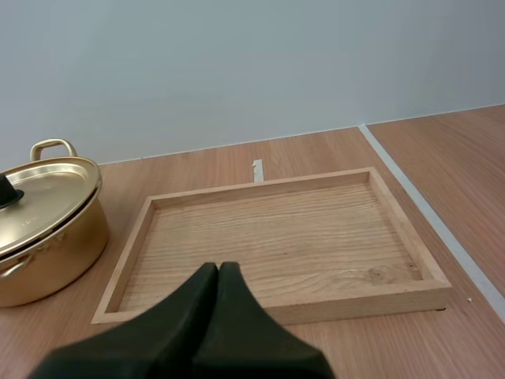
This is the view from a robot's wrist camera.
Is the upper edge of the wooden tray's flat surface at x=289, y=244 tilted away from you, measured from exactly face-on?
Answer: Yep
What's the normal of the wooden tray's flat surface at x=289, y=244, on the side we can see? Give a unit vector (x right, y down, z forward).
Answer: [-0.15, -0.80, -0.58]
